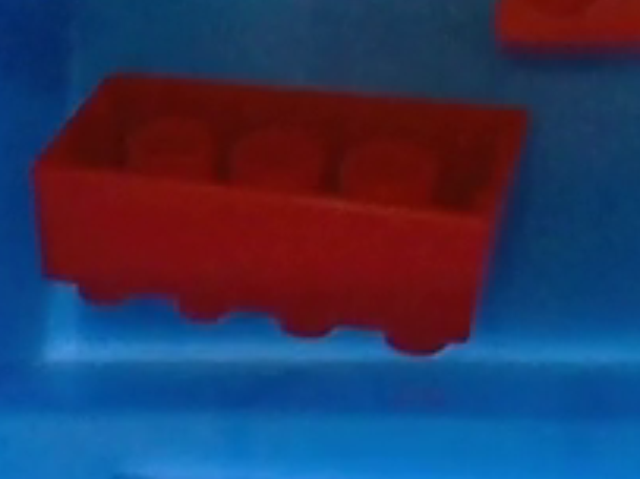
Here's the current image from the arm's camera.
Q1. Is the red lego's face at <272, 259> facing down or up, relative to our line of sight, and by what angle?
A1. 32° down.

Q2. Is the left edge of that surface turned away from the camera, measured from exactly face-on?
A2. Yes.

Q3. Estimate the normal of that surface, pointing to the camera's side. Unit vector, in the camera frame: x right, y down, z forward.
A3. x=-0.27, y=0.50, z=-0.82

